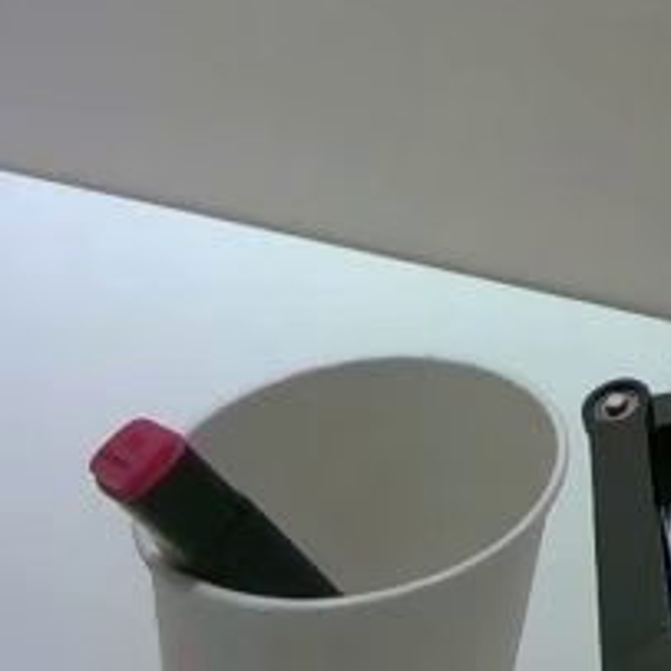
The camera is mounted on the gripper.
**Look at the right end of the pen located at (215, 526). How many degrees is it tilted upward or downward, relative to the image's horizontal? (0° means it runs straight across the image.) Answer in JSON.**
{"direction": "down", "degrees": 39}

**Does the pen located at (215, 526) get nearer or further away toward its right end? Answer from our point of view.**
further away

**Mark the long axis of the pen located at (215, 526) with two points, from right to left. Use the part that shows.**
(319, 611) and (108, 439)

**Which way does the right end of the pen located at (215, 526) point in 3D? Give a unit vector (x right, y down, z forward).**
x=0.49, y=0.57, z=0.66

